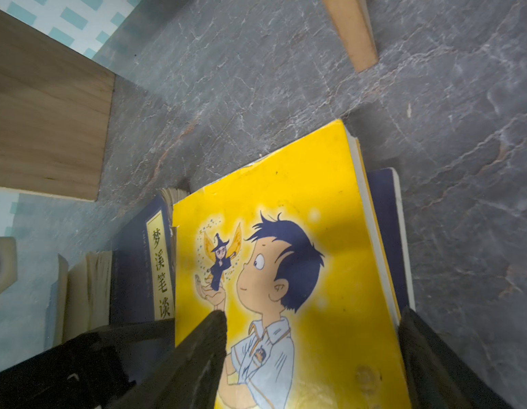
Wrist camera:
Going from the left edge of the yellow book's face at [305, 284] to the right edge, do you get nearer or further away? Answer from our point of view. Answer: Nearer.
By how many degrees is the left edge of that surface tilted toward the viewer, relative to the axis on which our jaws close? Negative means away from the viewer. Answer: -29
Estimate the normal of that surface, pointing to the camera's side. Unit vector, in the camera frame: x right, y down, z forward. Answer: [-0.65, -0.14, -0.75]
